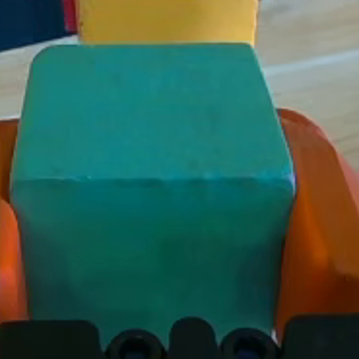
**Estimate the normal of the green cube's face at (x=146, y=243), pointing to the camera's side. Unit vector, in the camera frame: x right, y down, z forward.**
(0.09, 0.59, -0.80)

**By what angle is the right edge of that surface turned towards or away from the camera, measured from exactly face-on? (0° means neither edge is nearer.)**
Away by 4 deg

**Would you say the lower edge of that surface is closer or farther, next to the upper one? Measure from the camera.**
Farther

